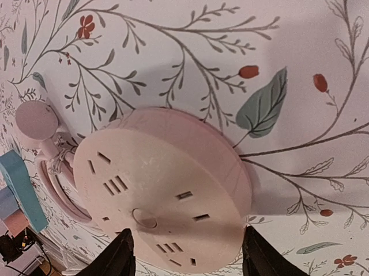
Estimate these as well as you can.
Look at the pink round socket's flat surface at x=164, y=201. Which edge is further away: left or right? Left.
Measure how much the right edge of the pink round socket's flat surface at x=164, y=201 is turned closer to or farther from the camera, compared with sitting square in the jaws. 19 degrees closer.
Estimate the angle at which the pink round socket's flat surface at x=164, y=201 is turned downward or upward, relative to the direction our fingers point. 2 degrees up.
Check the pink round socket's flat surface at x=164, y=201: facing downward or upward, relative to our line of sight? Down.
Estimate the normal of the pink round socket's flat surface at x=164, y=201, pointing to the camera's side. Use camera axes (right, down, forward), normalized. [-0.33, 0.37, -0.87]
